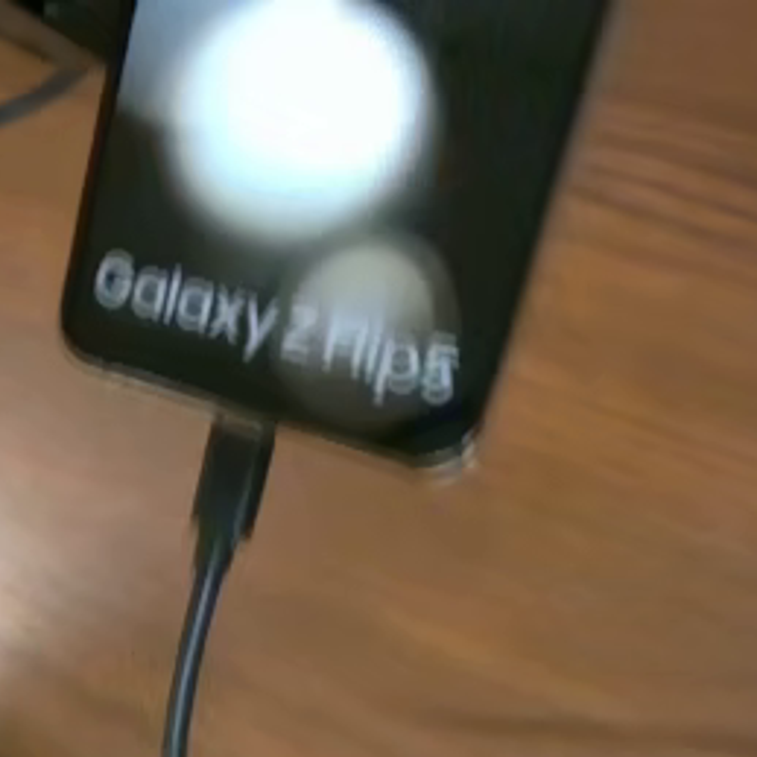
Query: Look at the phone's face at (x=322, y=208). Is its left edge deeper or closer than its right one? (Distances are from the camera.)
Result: Deeper
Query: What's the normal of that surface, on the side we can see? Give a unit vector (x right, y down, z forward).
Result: x=-0.22, y=-0.03, z=-0.97
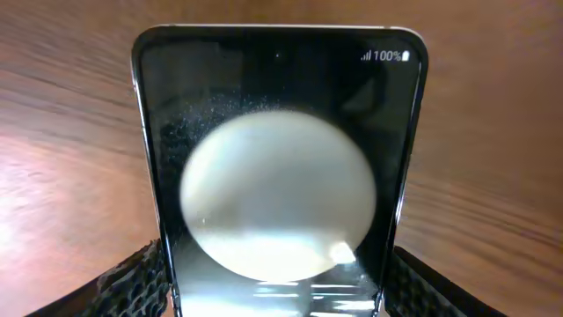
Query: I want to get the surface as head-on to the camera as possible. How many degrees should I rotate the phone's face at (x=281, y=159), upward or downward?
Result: Turn it 22 degrees upward
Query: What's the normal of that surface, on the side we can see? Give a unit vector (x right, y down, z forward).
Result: x=0.00, y=0.36, z=-0.93
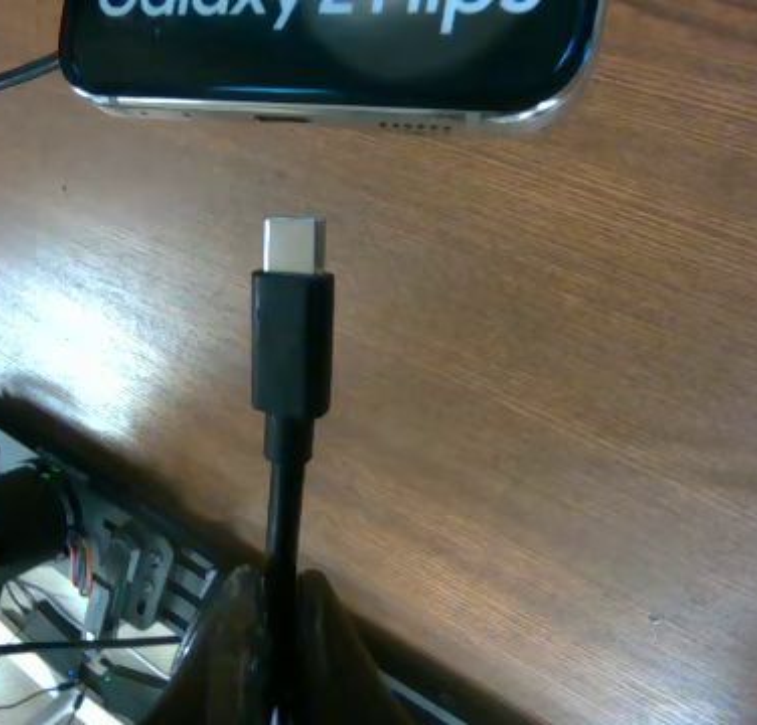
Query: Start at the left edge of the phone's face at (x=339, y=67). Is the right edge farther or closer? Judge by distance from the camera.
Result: Closer
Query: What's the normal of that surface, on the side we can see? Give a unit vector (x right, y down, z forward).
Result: x=-0.21, y=-0.02, z=-0.98
